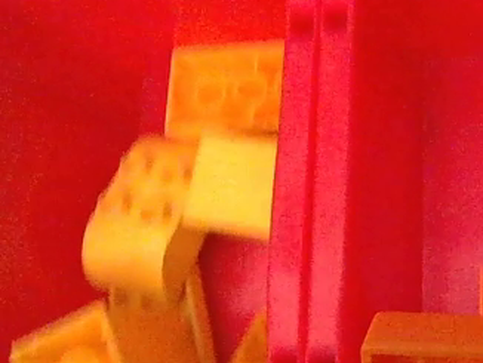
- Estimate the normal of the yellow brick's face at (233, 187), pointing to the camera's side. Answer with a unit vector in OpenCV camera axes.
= (-0.49, -0.24, -0.84)
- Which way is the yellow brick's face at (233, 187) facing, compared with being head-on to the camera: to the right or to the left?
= To the left
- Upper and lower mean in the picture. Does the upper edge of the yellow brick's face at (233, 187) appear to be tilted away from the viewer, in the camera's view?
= Yes
